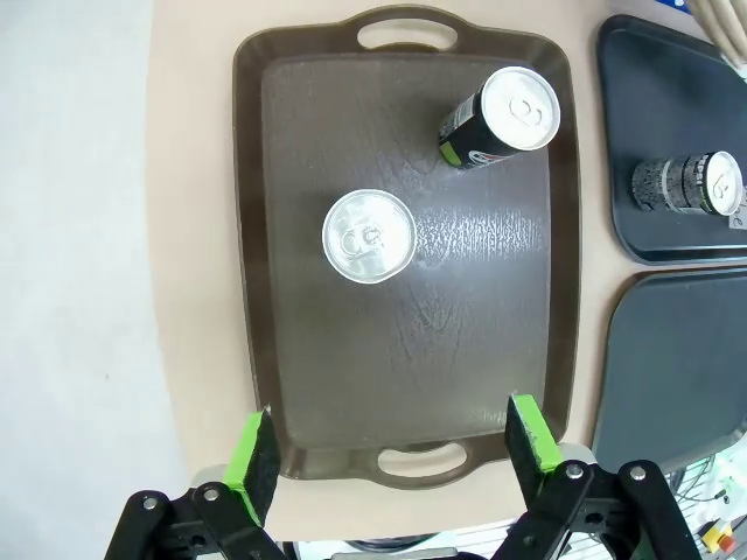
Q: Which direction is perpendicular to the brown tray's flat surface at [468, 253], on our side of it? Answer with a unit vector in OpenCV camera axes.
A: x=0.08, y=0.16, z=-0.98
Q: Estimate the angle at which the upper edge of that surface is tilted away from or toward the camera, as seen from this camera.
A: Toward by 6°.
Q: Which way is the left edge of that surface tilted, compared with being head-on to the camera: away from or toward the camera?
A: Toward.
